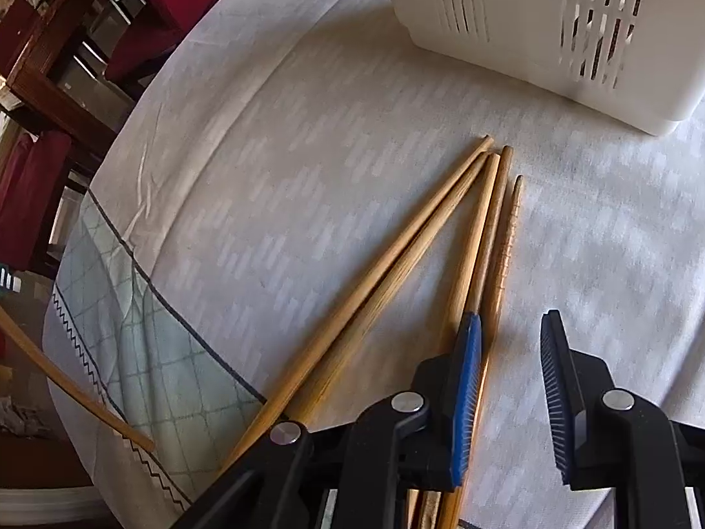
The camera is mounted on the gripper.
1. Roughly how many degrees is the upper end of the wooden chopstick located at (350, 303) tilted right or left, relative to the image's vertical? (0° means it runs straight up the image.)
right by 38°
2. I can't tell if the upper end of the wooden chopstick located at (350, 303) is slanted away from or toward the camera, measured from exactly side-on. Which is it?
toward
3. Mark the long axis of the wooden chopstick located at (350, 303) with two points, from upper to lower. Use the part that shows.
(491, 138) and (226, 475)
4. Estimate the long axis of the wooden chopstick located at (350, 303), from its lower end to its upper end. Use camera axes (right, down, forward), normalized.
x=0.64, y=-0.77, z=-0.09
